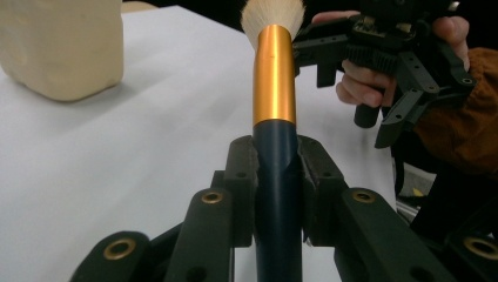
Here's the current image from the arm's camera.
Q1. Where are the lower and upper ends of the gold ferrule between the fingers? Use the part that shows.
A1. 273,123 and 276,24

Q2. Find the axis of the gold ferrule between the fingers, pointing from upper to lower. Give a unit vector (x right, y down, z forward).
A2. x=-0.06, y=0.91, z=-0.41

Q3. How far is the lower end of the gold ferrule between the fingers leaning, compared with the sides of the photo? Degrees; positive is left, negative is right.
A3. 1

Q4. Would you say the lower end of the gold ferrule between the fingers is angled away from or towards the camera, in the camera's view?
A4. towards

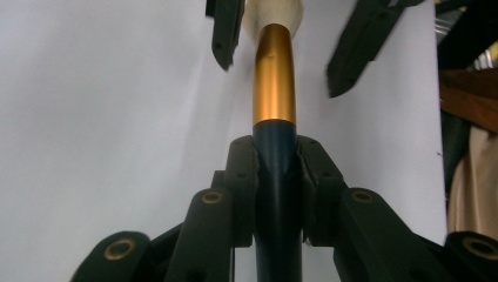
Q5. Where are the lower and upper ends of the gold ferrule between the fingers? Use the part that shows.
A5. 274,124 and 275,24

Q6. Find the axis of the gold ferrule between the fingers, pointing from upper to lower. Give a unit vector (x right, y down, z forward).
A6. x=-0.04, y=0.95, z=-0.30

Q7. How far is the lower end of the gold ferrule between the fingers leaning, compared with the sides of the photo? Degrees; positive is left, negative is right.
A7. 0

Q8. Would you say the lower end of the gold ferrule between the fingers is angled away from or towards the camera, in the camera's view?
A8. towards

